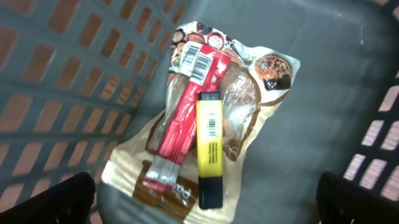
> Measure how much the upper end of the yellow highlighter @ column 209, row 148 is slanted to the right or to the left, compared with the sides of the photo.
Left by 1 degree.
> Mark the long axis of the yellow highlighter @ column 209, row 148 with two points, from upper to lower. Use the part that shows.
column 208, row 92 and column 211, row 208
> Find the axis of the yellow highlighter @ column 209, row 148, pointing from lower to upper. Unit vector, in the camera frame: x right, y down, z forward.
[-0.03, -1.00, -0.07]
